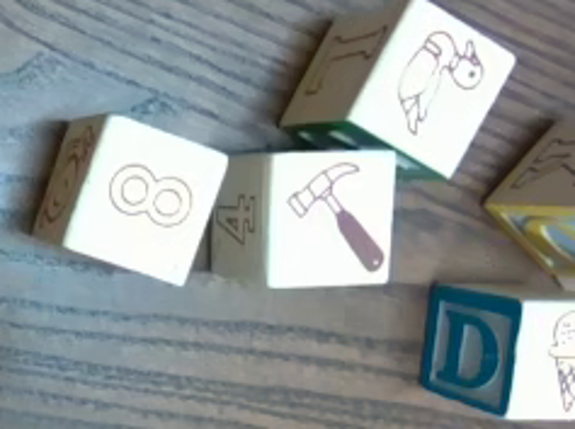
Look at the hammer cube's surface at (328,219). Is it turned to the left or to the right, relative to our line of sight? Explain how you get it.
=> Normal (right, down, forward): (0.51, 0.06, -0.86)
Result: Right
